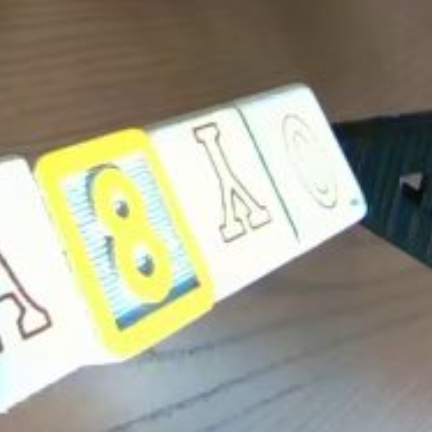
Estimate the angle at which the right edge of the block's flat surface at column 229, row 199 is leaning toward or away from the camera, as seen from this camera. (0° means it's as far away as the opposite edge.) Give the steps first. Normal (right, down, forward): x=0.82, y=-0.19, z=-0.53
Result: away by 58 degrees
